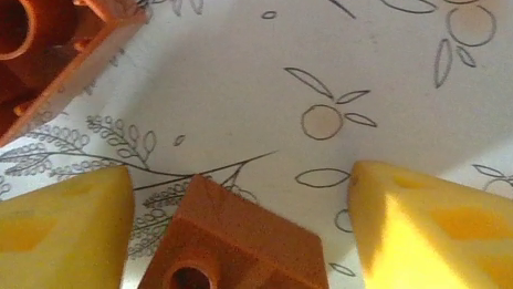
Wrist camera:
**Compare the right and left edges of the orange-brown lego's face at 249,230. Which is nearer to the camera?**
left

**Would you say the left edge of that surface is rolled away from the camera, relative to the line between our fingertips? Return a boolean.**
false

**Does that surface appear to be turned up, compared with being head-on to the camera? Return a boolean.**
true

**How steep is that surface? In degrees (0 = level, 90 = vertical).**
86 degrees

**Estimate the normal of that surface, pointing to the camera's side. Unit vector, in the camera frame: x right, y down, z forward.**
(0.45, -0.86, -0.24)

